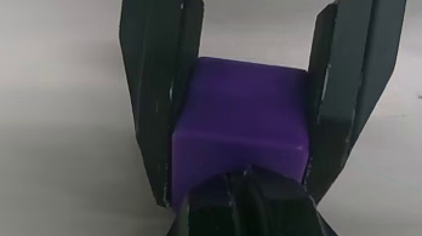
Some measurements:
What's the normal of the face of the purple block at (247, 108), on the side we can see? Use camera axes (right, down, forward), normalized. (0.09, -0.73, -0.67)
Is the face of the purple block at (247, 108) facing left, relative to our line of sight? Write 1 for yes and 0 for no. 0
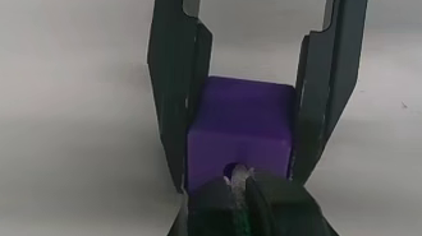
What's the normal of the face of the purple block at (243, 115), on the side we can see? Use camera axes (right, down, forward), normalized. (0.01, -0.79, -0.62)
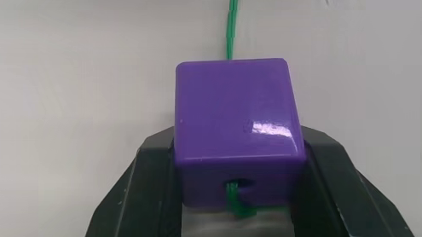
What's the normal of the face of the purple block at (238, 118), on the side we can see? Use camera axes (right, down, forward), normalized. (-0.01, -0.51, -0.86)
